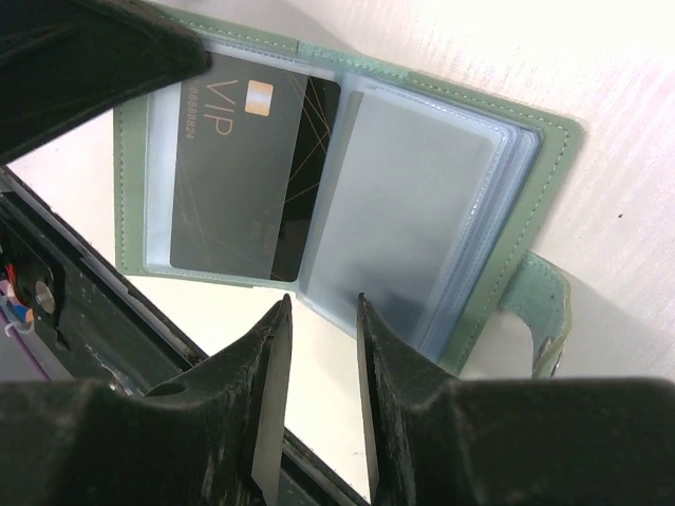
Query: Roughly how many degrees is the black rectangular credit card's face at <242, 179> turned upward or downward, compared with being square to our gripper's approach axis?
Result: 19° upward
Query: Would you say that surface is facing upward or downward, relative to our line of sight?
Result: Downward
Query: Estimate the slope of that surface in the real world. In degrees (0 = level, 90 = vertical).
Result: 45°
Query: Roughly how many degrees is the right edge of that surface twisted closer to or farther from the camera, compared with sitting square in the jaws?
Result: 11° farther from the camera
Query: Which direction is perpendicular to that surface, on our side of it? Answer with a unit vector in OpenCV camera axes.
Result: [0.19, 0.49, -0.85]
